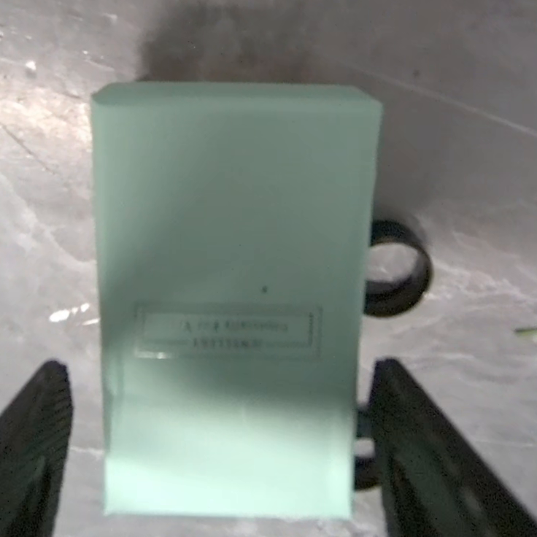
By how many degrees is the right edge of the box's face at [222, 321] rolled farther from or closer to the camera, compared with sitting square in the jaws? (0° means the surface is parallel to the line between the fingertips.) 0 degrees
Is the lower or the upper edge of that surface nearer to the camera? The upper edge
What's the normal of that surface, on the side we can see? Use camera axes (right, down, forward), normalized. (0.11, 0.43, -0.90)
